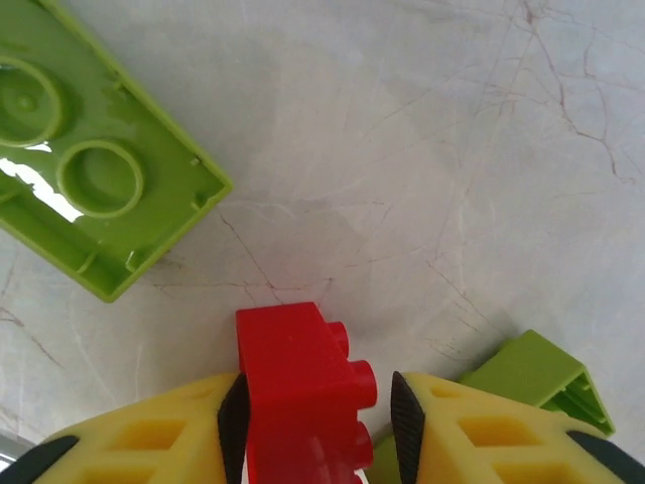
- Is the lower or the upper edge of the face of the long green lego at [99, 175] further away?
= lower
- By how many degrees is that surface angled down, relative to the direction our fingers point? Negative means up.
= -5
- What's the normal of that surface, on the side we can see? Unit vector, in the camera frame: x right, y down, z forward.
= [0.28, 0.34, -0.90]
